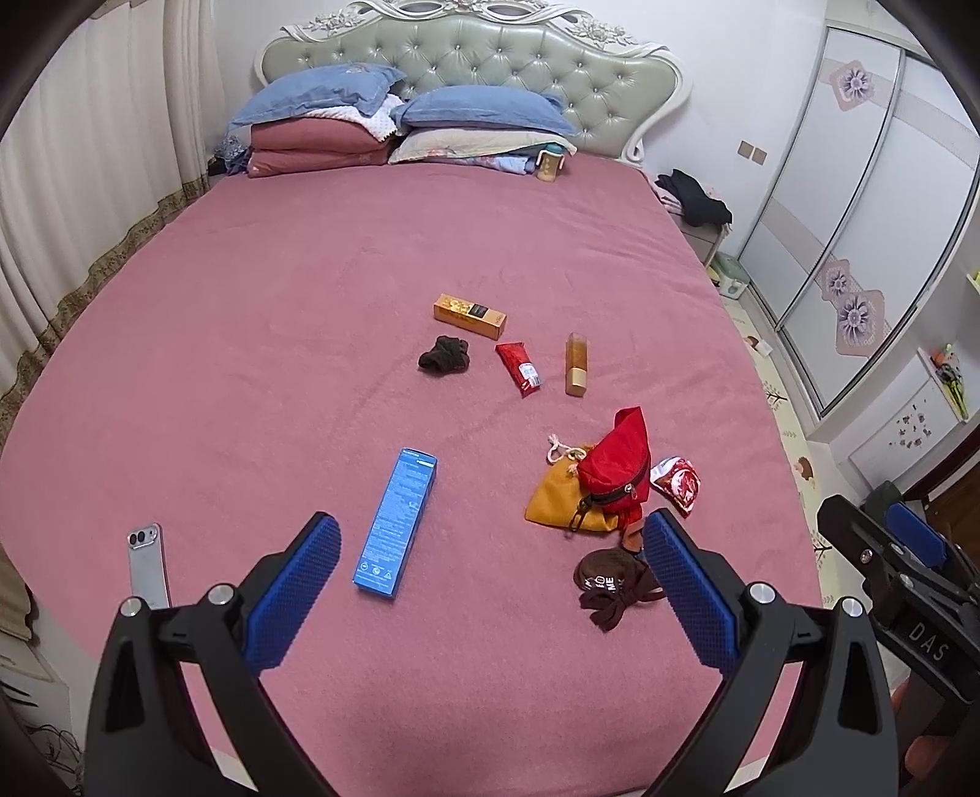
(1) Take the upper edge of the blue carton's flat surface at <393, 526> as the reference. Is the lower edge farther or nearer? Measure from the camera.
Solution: Nearer
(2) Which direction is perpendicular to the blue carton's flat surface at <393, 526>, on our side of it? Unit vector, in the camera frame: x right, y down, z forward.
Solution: (0.14, -0.58, -0.81)
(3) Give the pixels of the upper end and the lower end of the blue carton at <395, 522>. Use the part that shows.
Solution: <421, 451> and <370, 593>
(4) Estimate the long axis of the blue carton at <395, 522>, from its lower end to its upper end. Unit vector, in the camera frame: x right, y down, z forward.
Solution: (0.24, -0.77, 0.59)
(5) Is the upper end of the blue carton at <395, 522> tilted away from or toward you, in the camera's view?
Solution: Away from me
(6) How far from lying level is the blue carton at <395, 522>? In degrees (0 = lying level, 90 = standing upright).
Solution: 2°
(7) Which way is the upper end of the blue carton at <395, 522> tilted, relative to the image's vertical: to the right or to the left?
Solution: To the right
